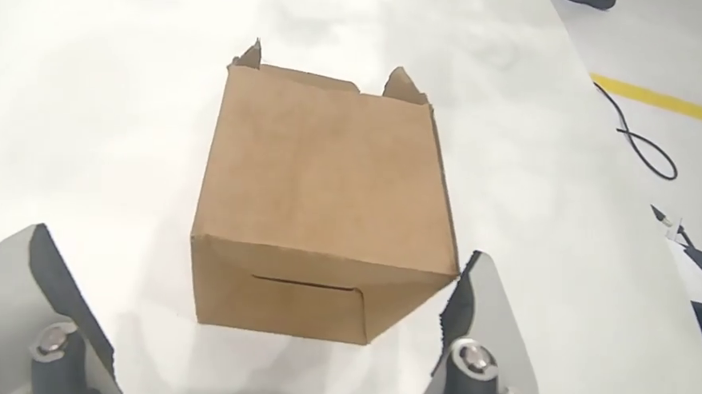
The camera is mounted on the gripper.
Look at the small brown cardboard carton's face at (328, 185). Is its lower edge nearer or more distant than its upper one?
Nearer.
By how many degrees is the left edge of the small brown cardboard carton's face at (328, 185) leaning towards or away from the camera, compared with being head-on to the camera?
17° towards.
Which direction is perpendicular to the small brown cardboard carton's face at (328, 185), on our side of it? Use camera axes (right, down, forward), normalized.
x=0.29, y=-0.57, z=-0.77
